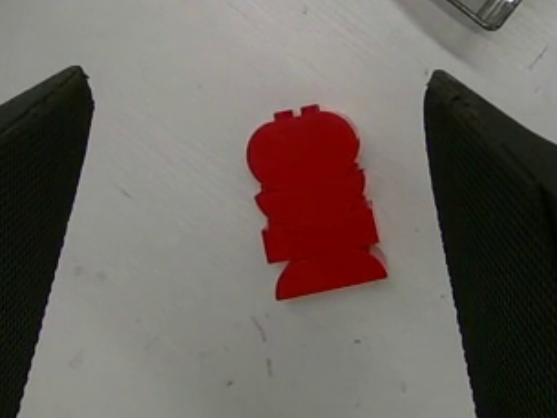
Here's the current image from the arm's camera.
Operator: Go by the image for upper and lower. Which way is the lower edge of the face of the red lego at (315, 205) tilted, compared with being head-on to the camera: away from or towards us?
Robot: Away.
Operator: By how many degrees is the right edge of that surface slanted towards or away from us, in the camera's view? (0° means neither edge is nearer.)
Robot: 6 degrees towards.
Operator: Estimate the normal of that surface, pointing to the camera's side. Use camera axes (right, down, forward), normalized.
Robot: [-0.15, 0.16, -0.98]
